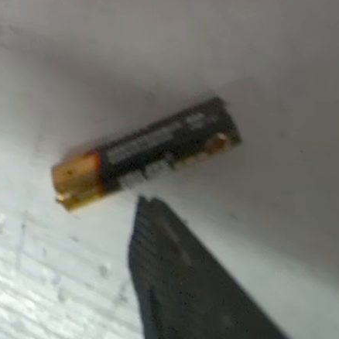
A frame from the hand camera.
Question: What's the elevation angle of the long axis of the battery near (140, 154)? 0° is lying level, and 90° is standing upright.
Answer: 0°

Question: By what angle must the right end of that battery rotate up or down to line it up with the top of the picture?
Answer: turn it down by 22°

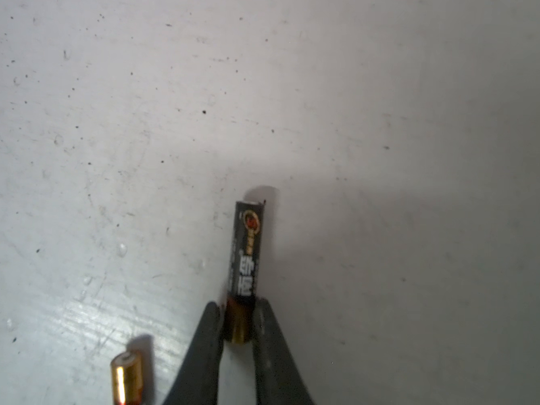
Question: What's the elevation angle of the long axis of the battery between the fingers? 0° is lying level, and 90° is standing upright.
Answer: 2°

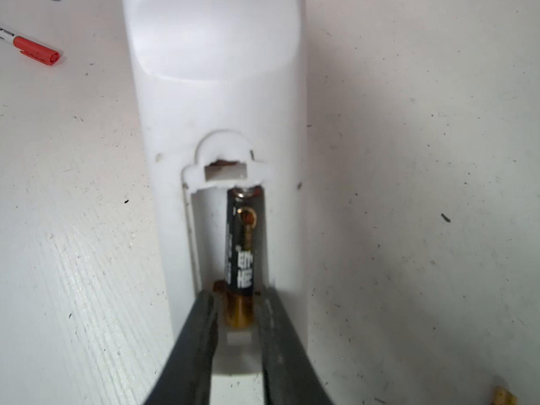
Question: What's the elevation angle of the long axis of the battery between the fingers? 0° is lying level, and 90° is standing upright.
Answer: 34°

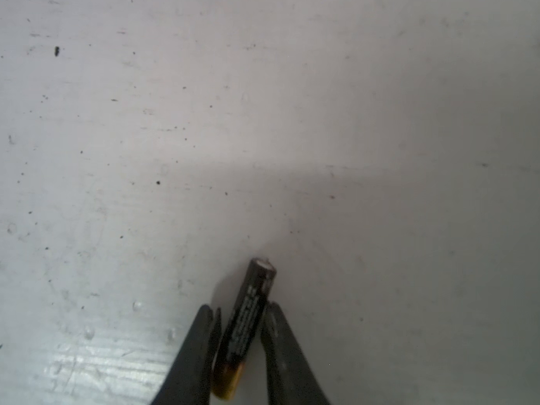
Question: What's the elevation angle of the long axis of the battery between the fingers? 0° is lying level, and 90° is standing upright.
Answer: 2°

